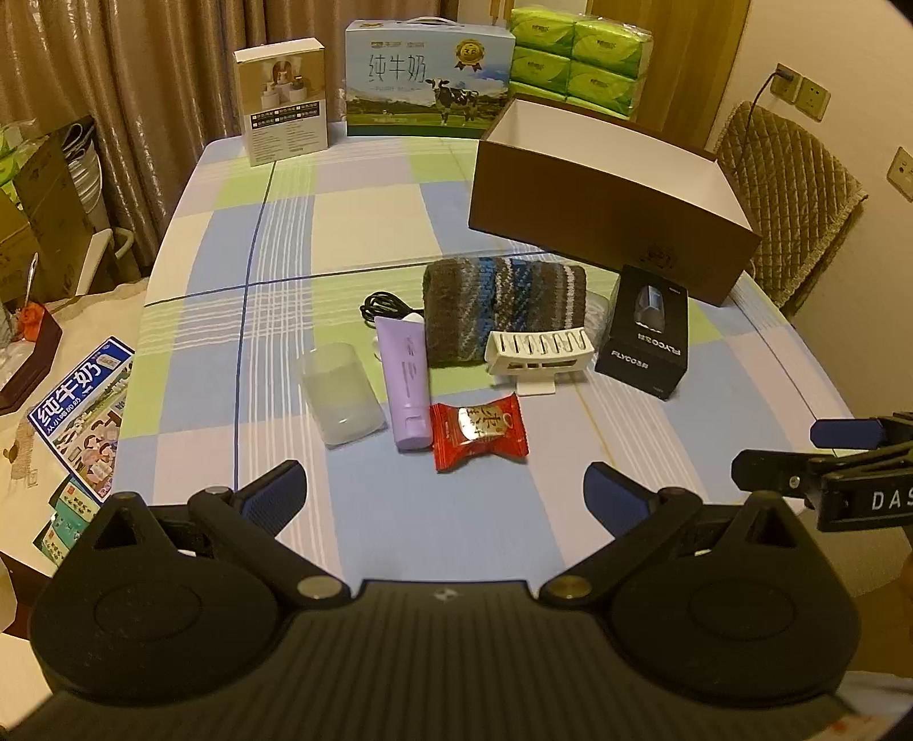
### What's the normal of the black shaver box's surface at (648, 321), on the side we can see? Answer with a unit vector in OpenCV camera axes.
x=0.08, y=-0.62, z=-0.78

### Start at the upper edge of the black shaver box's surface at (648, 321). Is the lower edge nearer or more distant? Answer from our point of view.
Nearer

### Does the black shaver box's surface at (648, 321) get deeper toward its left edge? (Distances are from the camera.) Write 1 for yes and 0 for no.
0

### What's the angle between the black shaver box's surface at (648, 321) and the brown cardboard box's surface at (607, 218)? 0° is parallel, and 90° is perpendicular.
88 deg

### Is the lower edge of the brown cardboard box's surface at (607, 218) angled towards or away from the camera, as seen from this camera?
Away

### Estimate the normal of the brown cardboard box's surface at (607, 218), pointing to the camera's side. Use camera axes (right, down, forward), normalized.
x=-0.28, y=0.76, z=-0.58

